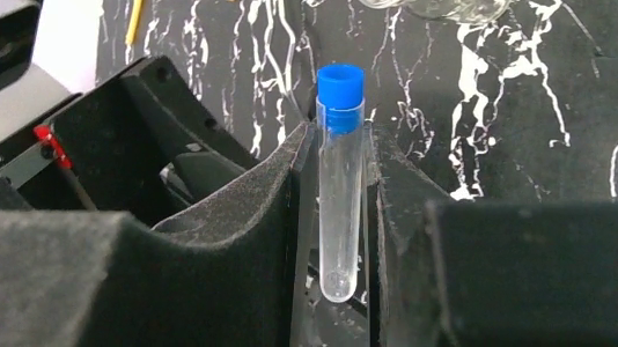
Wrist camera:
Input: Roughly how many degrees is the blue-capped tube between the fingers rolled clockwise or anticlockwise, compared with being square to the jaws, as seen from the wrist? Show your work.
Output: Ends: upper (341, 65); lower (338, 302)
Axis, lower to upper (right, down, forward): [-0.02, -0.81, -0.59]
Fingers: [0.05, -0.88, 0.48]
Result: 2° clockwise
